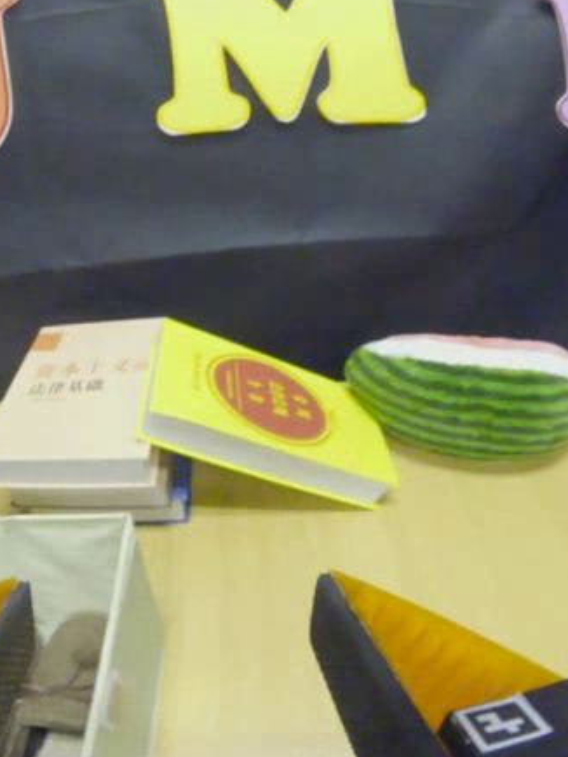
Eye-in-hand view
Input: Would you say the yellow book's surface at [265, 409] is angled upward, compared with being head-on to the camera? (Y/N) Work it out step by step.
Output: Normal (right, down, forward): [0.47, -0.74, -0.48]
Result: Y
